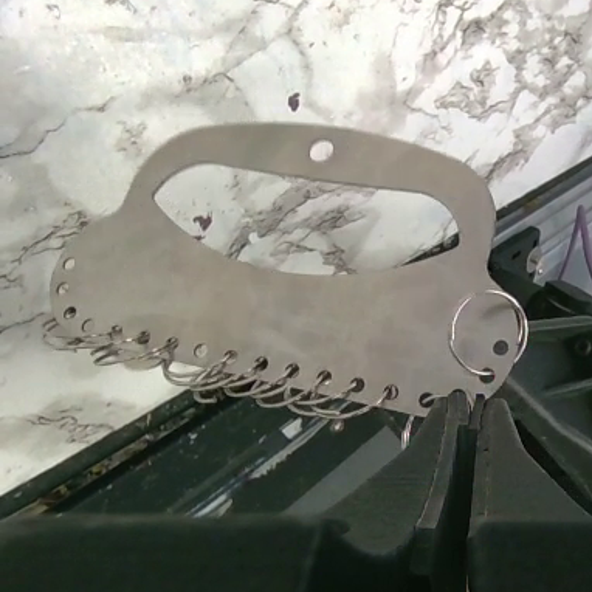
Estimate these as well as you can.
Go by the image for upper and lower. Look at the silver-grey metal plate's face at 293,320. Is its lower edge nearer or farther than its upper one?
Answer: Nearer
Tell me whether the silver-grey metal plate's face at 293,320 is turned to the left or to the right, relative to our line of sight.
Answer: Left
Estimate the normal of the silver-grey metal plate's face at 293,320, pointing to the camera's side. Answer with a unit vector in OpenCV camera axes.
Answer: x=-0.53, y=-0.22, z=-0.82
